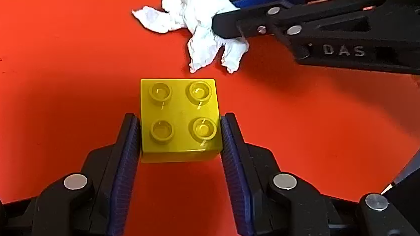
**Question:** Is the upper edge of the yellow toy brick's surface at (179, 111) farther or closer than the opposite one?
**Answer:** farther

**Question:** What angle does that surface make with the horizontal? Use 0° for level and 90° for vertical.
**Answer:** 6°

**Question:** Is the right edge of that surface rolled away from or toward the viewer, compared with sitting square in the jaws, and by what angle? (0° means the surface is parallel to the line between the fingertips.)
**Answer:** away by 6°

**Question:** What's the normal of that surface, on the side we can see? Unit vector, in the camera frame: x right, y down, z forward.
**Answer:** [0.21, -0.32, -0.92]

